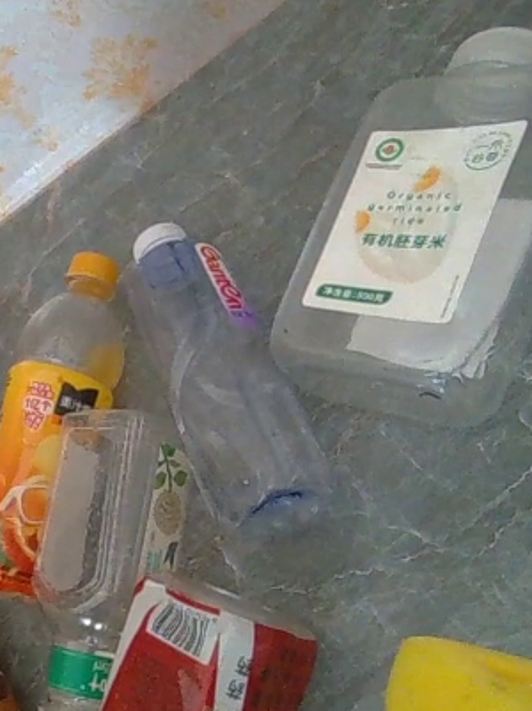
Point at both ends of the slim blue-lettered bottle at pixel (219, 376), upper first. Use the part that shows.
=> (154, 225) and (285, 532)
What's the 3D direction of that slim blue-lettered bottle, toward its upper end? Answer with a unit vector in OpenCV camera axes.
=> x=-0.36, y=-0.75, z=0.56
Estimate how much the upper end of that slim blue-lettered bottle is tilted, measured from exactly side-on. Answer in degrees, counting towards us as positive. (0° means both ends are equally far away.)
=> -36
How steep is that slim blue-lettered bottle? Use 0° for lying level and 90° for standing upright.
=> 0 degrees.
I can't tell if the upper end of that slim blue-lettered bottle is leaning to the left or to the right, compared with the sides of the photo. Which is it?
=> Left.
